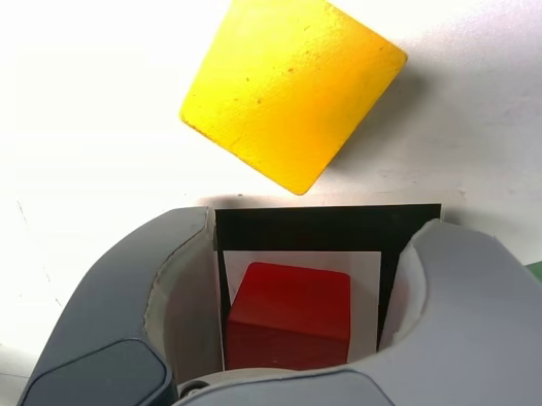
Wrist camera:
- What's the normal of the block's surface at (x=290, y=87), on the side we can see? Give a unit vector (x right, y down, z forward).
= [-0.10, 0.34, -0.93]
